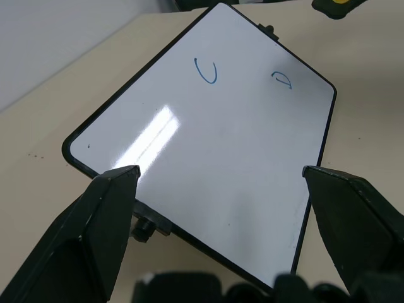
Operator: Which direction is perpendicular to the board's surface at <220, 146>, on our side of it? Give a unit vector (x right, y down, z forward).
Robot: [0.40, -0.40, -0.82]
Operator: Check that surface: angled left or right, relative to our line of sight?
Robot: Right
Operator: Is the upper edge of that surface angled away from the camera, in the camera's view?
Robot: Yes
